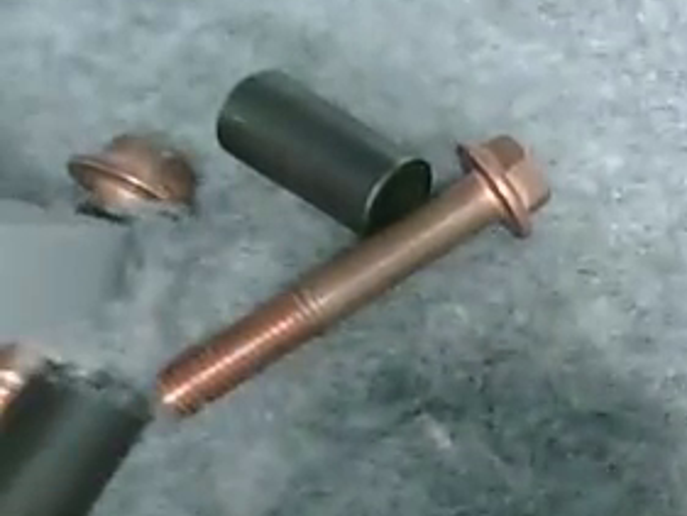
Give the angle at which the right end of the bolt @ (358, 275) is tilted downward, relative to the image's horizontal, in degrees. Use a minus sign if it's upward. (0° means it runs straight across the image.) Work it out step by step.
Ends: right (535, 161); left (161, 403)
Result: -33
